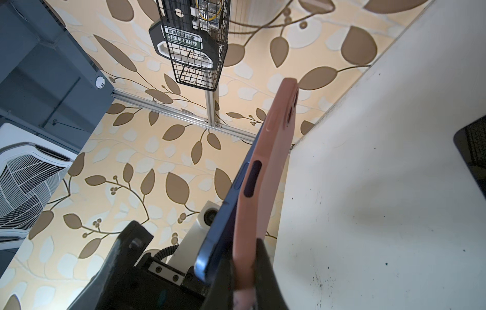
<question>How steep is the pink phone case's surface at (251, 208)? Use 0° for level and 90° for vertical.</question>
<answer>86°.</answer>
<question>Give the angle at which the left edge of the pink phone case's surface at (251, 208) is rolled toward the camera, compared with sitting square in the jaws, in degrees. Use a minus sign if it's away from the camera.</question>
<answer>4</answer>
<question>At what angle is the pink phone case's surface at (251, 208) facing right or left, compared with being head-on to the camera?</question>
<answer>Right by 7°.</answer>
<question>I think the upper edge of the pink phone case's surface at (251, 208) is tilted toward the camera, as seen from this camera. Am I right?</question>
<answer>No.</answer>
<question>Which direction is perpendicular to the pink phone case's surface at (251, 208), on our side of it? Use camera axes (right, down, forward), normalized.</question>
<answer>[0.07, -0.43, -0.90]</answer>
